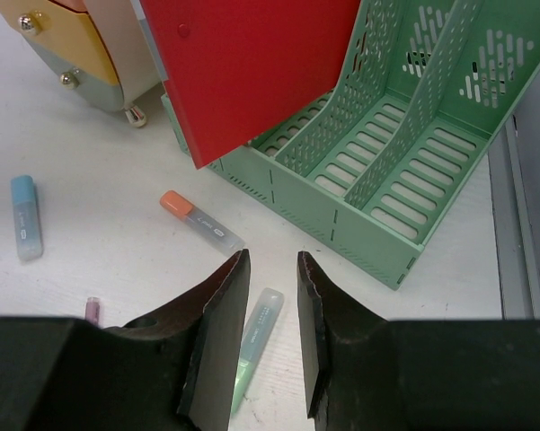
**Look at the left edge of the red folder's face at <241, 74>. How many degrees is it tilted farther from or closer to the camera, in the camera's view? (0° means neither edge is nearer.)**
44 degrees closer to the camera

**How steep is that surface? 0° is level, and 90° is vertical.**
86 degrees

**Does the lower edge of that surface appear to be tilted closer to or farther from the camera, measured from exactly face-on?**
farther from the camera

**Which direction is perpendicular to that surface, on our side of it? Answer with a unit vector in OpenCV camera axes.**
x=0.71, y=0.52, z=-0.47

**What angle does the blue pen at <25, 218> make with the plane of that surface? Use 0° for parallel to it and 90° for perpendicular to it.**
65 degrees

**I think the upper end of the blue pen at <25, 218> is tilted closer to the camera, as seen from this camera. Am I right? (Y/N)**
N

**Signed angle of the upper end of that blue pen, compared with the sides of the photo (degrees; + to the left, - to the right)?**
7

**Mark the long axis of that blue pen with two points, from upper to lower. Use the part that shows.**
<20, 175> and <31, 260>

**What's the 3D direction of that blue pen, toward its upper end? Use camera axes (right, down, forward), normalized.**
x=-0.39, y=-0.80, z=0.44

